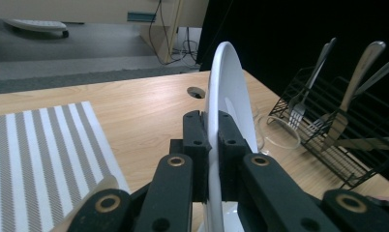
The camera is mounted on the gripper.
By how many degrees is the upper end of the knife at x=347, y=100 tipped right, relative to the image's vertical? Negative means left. 24
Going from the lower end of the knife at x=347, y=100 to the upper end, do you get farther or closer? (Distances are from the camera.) closer
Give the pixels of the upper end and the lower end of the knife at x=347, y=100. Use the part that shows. x=374, y=41 and x=325, y=151
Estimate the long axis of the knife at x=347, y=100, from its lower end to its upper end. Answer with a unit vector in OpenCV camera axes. x=-0.13, y=-0.75, z=-0.65
